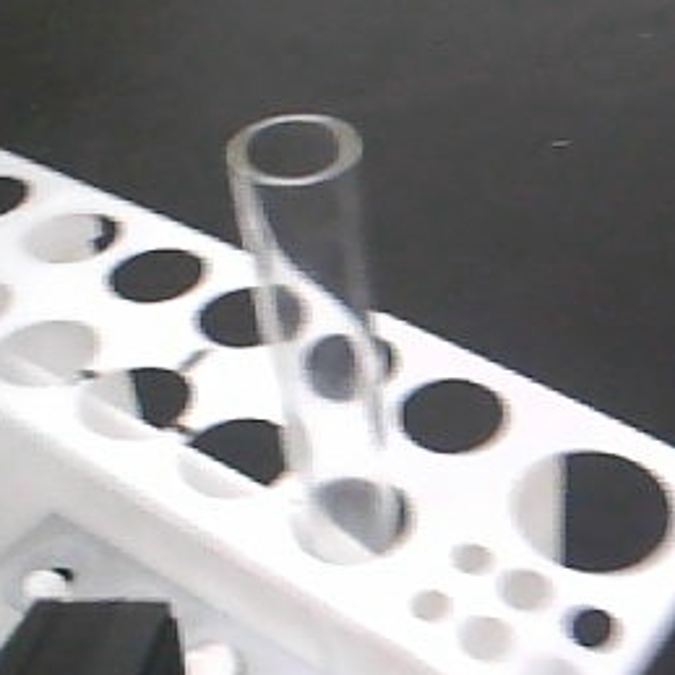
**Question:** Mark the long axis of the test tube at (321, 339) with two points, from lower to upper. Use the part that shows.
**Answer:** (352, 562) and (288, 114)

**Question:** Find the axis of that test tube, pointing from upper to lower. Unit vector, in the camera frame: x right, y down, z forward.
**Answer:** (0.09, 0.72, 0.69)

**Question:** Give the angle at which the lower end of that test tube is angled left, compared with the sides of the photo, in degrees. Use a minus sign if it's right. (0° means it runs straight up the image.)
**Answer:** -8

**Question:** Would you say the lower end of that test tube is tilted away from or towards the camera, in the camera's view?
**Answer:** Away

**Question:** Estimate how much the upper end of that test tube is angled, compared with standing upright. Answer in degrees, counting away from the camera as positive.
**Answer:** -4

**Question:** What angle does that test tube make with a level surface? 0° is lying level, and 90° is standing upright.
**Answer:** 86°

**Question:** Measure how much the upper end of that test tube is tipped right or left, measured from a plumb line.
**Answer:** 2° left

